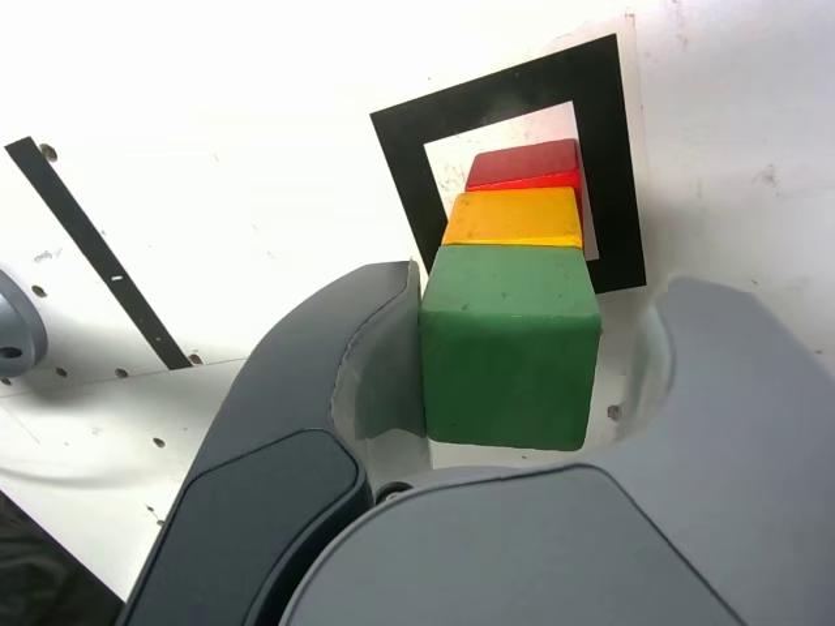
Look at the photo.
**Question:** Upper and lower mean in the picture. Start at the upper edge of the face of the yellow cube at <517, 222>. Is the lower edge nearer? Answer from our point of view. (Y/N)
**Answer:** Y

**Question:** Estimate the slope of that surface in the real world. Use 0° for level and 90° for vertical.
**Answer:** 90°

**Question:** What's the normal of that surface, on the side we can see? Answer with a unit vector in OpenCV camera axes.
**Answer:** [-0.11, -0.83, -0.54]

